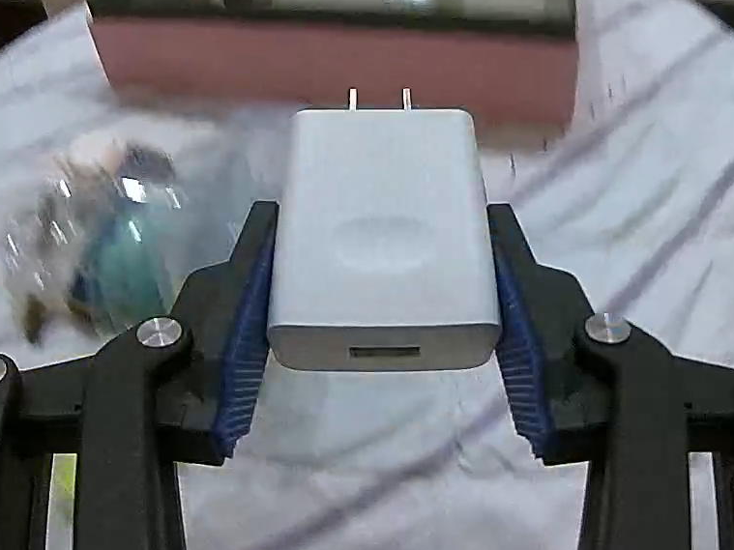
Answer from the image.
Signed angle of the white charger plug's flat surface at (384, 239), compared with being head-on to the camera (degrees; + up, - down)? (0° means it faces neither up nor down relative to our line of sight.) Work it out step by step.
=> Normal (right, down, forward): [-0.05, -0.46, -0.89]
Result: 31
